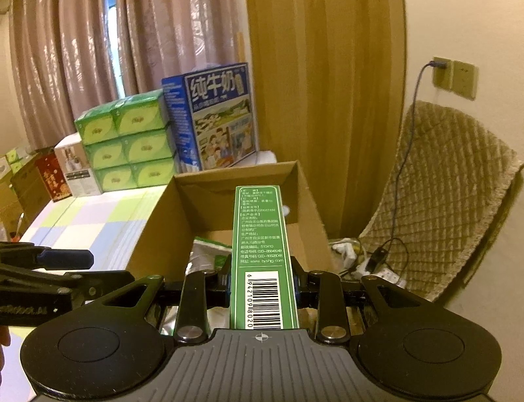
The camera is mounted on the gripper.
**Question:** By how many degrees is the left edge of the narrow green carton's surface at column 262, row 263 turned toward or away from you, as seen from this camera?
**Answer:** 0 deg

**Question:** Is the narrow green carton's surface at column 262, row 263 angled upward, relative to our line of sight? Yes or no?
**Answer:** Yes

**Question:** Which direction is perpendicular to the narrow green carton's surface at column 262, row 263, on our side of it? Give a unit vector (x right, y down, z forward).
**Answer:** (-0.01, -0.79, -0.61)

